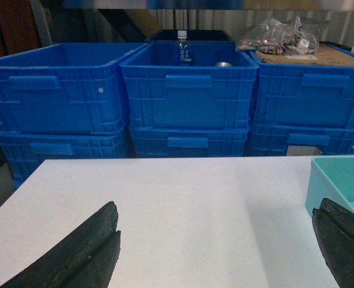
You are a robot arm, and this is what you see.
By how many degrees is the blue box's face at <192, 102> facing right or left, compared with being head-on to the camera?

left by 1 deg

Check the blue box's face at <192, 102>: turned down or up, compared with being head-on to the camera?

down

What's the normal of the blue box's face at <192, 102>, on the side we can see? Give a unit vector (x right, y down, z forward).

(-0.07, 0.52, -0.85)

